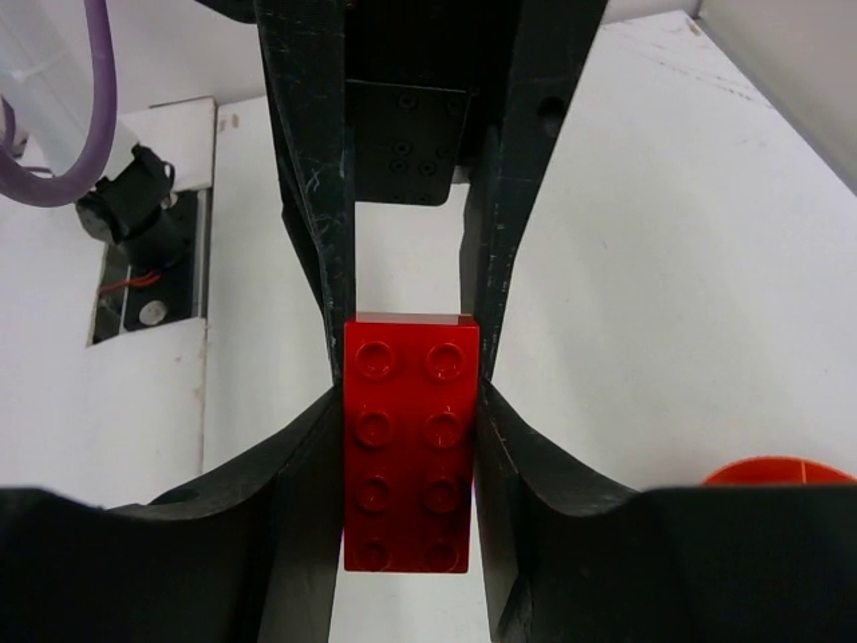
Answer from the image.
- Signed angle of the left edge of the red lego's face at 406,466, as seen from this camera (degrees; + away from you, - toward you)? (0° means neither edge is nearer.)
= 0
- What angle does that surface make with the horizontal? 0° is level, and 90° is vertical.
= 41°.
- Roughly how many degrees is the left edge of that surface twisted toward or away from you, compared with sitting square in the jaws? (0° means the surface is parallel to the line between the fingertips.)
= 3° toward.
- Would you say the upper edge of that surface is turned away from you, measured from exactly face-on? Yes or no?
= No.
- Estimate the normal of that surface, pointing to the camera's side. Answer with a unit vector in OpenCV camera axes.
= x=0.04, y=0.13, z=-0.99
